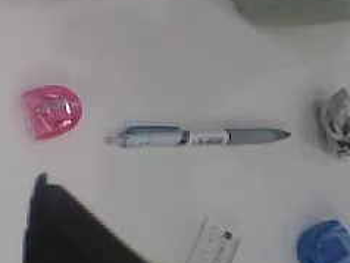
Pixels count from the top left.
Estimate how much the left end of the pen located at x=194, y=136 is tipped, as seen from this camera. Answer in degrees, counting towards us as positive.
32
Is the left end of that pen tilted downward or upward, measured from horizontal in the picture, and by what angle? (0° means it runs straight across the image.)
0°
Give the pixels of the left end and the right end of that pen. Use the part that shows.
x=106, y=136 and x=290, y=137
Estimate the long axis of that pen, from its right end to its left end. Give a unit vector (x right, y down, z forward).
(-0.86, 0.02, -0.51)
